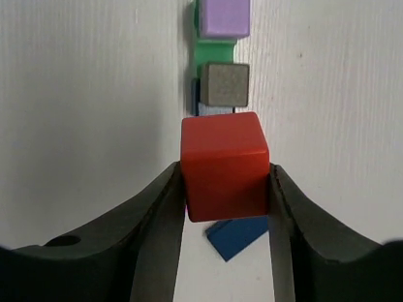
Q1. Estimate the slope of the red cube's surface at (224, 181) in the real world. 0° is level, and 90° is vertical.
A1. 20°

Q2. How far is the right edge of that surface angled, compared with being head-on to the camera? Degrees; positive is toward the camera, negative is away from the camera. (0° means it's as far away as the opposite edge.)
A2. -4

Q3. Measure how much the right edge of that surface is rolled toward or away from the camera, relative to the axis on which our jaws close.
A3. away by 6°

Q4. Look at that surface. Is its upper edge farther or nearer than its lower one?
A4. nearer

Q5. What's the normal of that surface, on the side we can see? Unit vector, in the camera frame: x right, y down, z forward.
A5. (0.01, 0.50, -0.87)

